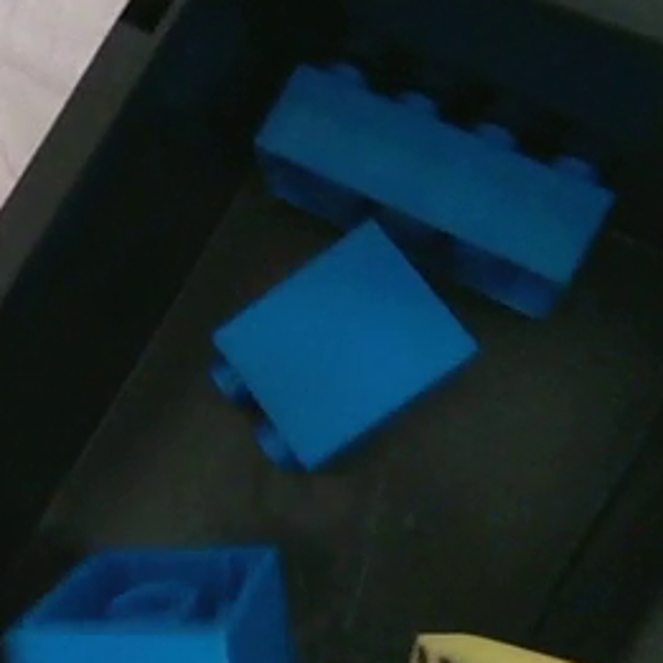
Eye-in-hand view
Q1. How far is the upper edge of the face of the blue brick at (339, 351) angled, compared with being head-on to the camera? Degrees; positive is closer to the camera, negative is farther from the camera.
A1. -8

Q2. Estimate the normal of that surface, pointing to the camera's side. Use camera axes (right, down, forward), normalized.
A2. [-0.05, -0.15, -0.99]

